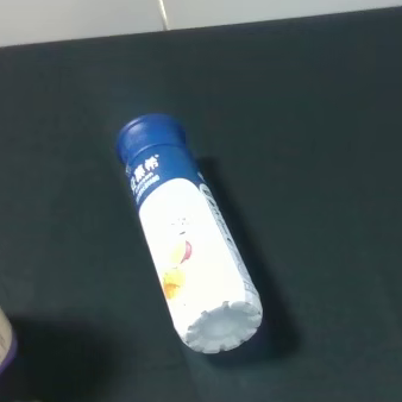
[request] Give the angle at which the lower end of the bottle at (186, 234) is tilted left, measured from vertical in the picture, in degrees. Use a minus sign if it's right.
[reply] -21
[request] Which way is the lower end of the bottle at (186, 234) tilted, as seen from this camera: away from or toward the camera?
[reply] toward
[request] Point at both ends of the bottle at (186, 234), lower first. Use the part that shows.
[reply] (229, 349) and (141, 116)
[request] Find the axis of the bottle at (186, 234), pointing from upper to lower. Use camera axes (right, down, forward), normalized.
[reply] [0.27, 0.66, -0.70]
